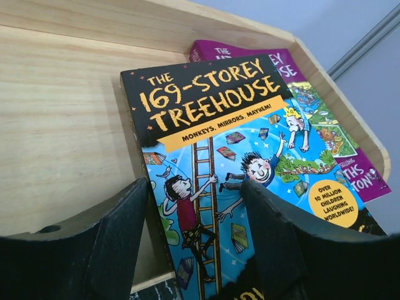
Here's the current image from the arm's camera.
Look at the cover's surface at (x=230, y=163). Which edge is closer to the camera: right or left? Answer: Left.
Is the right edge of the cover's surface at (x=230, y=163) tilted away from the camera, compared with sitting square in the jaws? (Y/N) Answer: Y
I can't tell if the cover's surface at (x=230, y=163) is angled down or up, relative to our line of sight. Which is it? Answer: Up.
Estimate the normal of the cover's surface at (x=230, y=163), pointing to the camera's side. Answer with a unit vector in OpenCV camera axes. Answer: [0.21, -0.42, -0.88]
